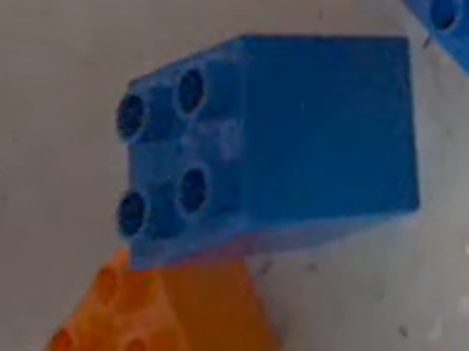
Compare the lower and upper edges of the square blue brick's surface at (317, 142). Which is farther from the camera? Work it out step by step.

Normal (right, down, forward): x=0.56, y=-0.17, z=-0.81
Result: The upper edge.

